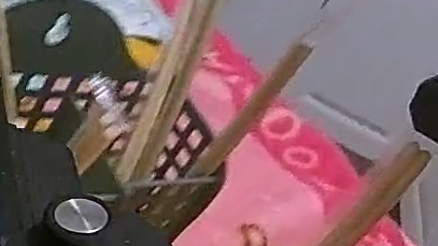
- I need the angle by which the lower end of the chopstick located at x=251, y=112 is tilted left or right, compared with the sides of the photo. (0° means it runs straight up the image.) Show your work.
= Ends: lower x=193, y=180; upper x=307, y=41
Result: left by 39°
